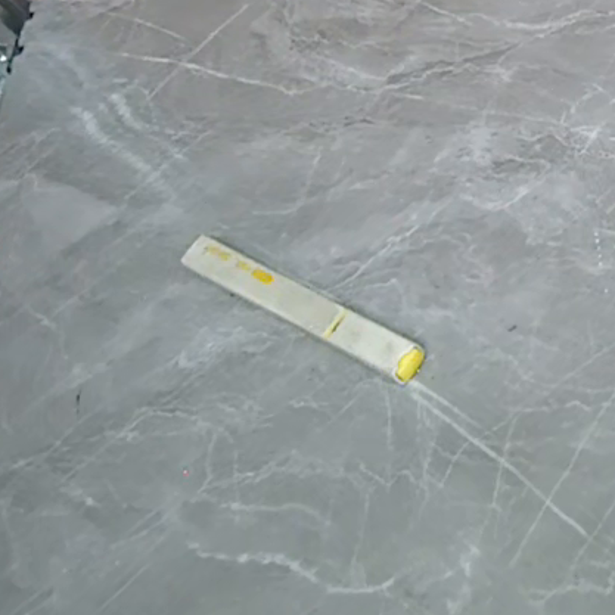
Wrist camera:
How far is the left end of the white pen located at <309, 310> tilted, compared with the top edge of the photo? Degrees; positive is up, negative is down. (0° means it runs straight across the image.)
27

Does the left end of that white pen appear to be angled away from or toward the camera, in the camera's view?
away from the camera

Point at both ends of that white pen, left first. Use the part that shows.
<187, 247> and <421, 369>

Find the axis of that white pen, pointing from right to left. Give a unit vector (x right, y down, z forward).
[-0.59, -0.33, 0.74]

